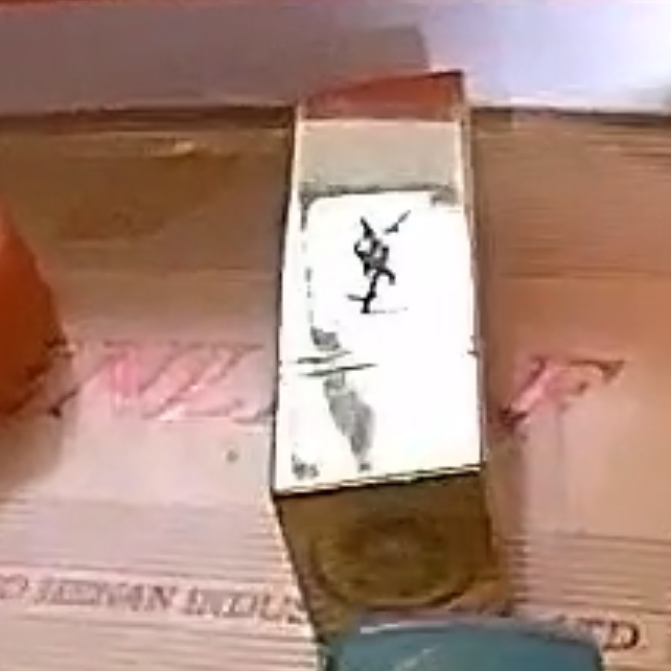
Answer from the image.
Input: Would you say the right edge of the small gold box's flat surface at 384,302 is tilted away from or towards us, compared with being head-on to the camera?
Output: Towards us
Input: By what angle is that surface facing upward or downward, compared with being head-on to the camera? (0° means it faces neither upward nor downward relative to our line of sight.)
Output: Upward by 50 degrees
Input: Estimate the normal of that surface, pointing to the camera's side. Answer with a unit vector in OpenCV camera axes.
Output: x=-0.18, y=-0.74, z=-0.65
